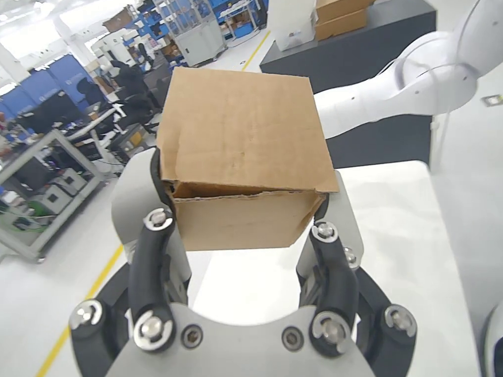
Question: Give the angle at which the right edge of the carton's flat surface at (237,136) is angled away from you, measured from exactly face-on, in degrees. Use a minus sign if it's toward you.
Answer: 4

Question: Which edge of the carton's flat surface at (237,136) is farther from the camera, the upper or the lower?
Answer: The upper edge

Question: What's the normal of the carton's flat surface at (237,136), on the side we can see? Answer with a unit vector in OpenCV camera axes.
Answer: x=0.11, y=-0.43, z=-0.90

